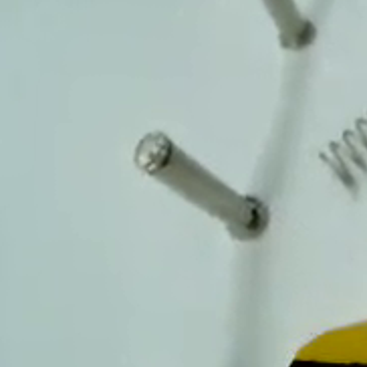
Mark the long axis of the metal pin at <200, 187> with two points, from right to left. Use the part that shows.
<263, 229> and <139, 141>
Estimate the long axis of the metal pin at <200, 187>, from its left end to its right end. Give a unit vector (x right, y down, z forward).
(0.58, 0.38, 0.72)
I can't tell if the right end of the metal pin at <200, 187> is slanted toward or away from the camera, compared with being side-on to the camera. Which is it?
Away from the camera.
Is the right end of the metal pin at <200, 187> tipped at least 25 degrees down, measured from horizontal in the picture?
Yep.
